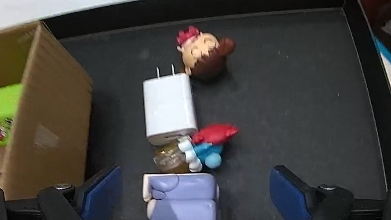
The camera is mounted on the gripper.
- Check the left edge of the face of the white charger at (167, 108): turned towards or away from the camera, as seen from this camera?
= Away
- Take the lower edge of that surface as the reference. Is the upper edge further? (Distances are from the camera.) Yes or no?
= Yes
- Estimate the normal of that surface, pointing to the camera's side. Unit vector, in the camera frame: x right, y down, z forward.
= [-0.19, -0.44, -0.88]
